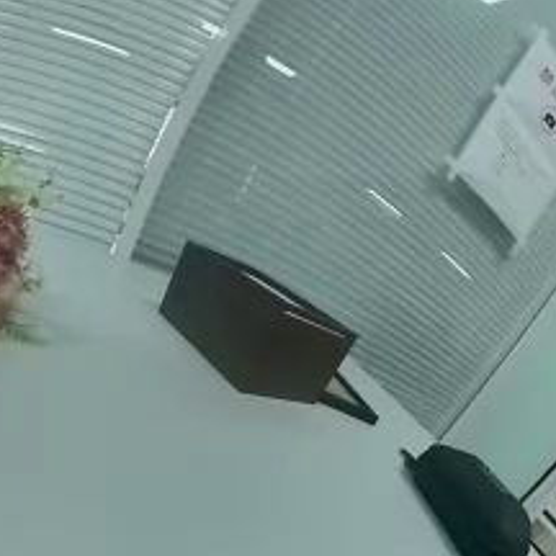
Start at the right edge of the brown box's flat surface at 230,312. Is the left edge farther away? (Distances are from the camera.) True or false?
True.
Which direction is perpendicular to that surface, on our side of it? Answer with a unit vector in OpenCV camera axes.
[-0.65, -0.34, -0.67]
